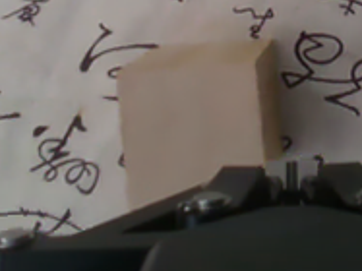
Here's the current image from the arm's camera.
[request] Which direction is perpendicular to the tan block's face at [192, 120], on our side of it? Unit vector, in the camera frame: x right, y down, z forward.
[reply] (-0.20, 0.28, -0.94)
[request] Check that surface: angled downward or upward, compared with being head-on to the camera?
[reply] Downward.
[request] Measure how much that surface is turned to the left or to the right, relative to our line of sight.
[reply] 11 degrees to the left.
